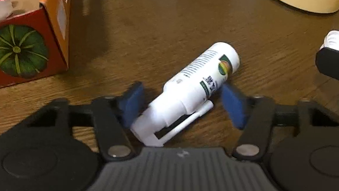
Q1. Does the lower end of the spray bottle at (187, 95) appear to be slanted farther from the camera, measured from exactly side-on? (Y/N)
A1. N

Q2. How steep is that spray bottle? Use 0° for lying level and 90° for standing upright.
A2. 10 degrees.

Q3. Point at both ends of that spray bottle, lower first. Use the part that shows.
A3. (140, 142) and (232, 46)

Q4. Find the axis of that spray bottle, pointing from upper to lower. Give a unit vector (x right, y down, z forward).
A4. (-0.69, 0.69, -0.24)

